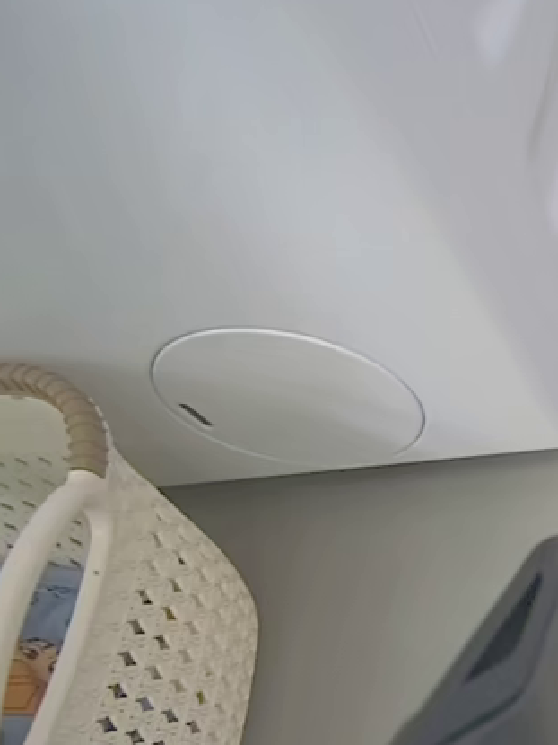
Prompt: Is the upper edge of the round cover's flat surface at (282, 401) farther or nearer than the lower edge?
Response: nearer

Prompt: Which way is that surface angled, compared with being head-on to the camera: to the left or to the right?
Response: to the left

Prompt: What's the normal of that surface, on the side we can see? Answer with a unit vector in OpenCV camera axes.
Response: x=-0.23, y=0.83, z=-0.51

